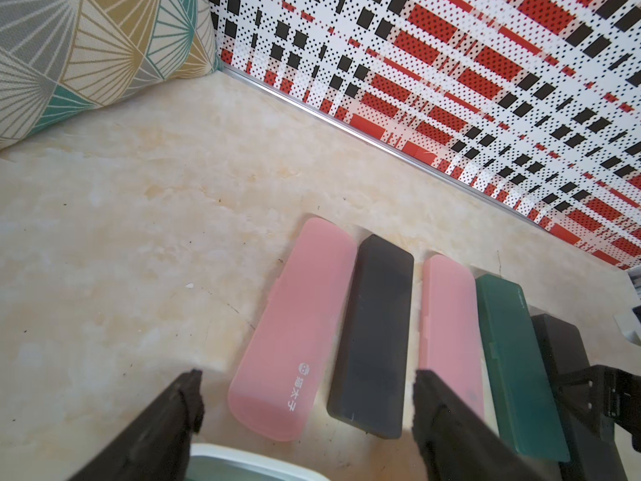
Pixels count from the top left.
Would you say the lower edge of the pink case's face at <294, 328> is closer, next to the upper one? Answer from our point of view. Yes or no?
yes

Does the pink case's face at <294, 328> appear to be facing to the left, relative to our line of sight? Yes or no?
no

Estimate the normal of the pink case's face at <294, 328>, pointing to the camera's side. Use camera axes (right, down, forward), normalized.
[0.39, -0.44, -0.81]

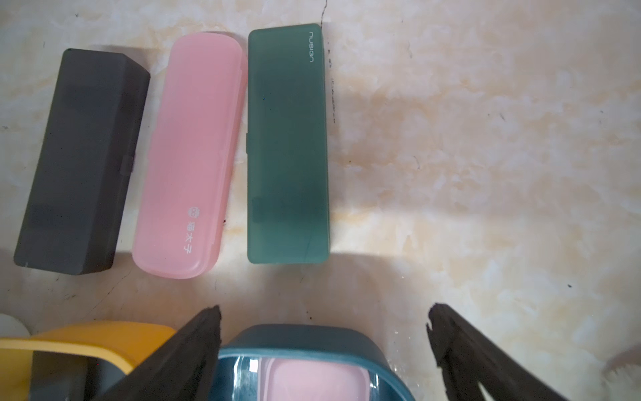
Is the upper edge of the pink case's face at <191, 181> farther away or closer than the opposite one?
farther away

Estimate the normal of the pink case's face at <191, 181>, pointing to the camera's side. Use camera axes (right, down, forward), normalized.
[-0.05, -0.12, -0.99]

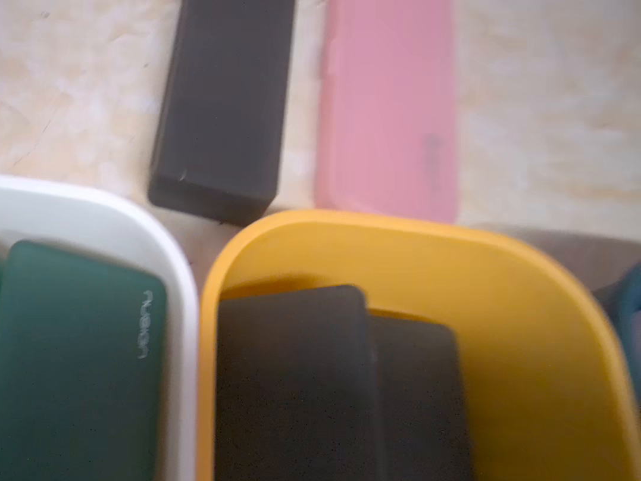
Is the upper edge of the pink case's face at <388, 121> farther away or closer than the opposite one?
farther away

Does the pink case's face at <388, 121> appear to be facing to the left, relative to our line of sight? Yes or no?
no

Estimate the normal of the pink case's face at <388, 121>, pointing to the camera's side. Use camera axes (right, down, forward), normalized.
[0.51, -0.47, -0.72]

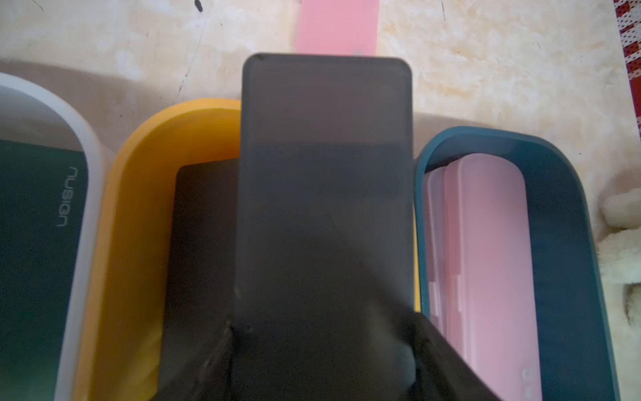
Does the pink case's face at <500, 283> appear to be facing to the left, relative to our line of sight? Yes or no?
no

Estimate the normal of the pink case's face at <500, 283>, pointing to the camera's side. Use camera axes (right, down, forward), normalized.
[0.24, -0.12, -0.96]

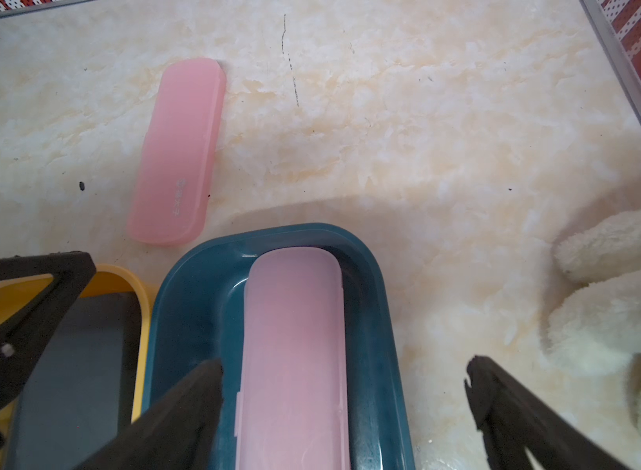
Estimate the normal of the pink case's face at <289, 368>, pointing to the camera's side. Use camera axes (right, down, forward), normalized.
[-0.15, -0.28, -0.95]

